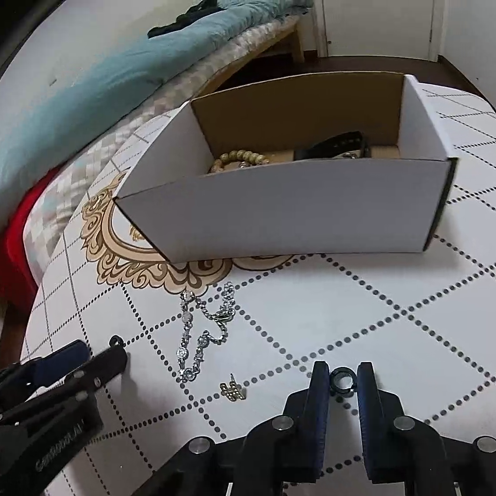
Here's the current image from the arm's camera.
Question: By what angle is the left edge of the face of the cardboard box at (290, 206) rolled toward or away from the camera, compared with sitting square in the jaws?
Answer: Away from the camera by 1°.

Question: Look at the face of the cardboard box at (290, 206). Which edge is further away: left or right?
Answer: The left edge.

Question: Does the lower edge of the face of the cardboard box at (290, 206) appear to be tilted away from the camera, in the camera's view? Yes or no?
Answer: Yes.

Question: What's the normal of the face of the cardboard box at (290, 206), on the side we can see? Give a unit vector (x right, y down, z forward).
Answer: x=-0.18, y=0.83, z=-0.53

